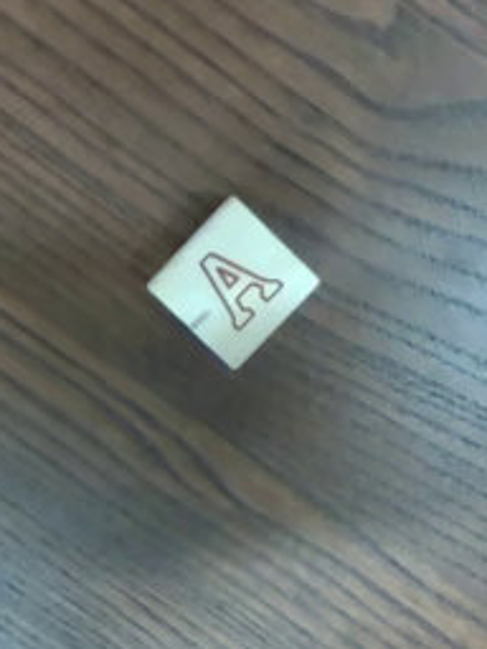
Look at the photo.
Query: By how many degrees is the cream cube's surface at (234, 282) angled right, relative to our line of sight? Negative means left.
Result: -2
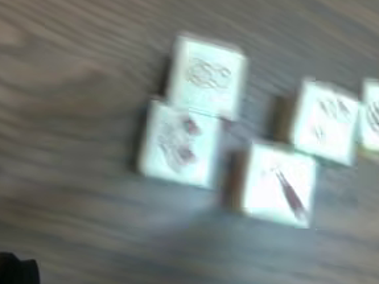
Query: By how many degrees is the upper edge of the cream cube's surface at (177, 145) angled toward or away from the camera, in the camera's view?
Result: away from the camera by 7 degrees
